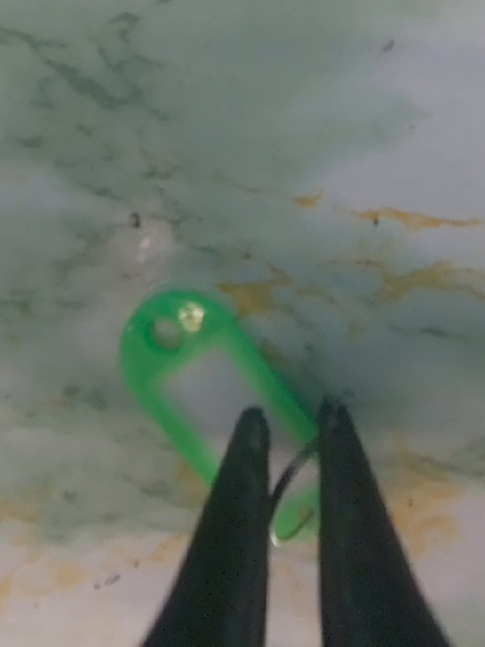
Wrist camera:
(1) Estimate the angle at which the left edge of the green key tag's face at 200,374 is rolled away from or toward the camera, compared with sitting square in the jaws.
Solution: 2 degrees away from the camera
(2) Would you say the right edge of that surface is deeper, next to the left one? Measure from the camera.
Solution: no
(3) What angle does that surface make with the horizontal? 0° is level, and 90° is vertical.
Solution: 1 degree
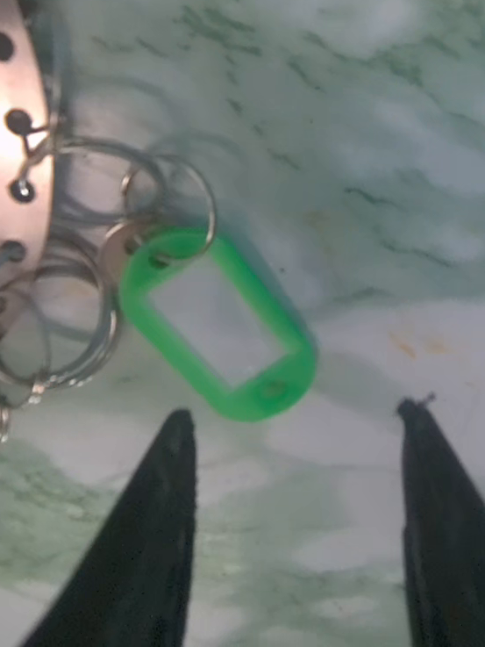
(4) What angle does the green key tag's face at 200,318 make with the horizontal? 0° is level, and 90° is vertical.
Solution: 1 degree
